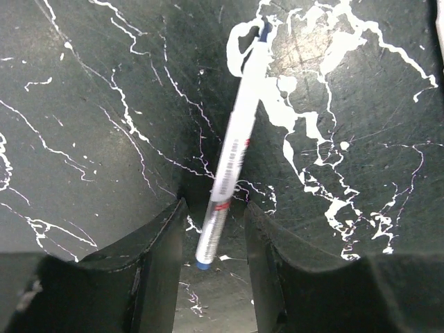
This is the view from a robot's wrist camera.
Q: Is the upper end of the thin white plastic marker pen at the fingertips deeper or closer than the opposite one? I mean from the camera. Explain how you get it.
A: Ends: upper (268,22); lower (201,269)
Axis, lower to upper (right, down, forward): (0.21, -0.85, -0.49)
Result: closer
